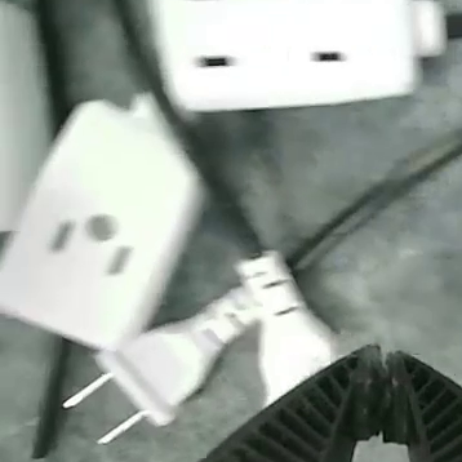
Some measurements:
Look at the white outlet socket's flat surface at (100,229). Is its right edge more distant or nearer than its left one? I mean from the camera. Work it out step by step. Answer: Normal (right, down, forward): (-0.18, 0.01, -0.98)
Result: nearer
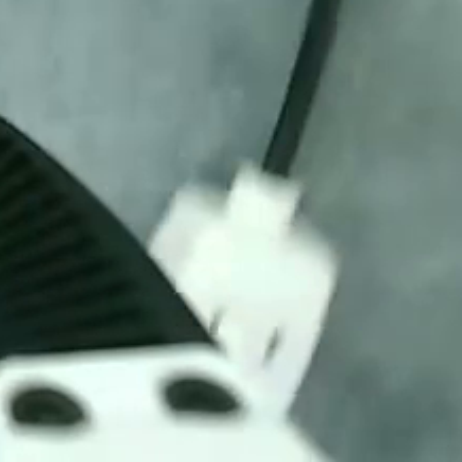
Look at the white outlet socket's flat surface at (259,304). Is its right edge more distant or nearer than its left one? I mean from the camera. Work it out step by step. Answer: Normal (right, down, forward): (0.37, 0.38, -0.85)
Result: more distant
